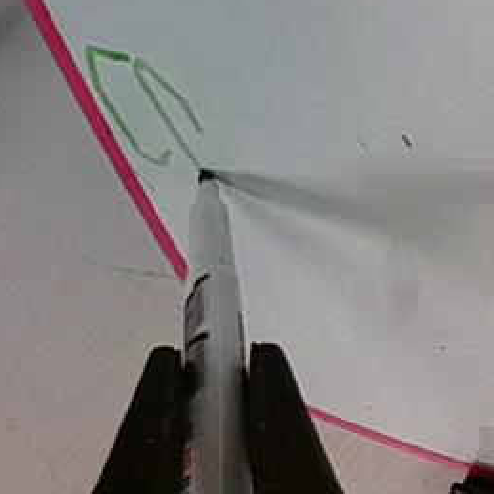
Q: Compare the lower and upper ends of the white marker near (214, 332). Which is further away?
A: upper
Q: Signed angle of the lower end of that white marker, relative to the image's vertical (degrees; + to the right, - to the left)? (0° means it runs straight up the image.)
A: 1
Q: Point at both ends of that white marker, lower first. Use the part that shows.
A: (218, 493) and (211, 170)
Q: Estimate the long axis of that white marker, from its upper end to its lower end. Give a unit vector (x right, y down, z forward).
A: [0.06, 0.58, -0.81]
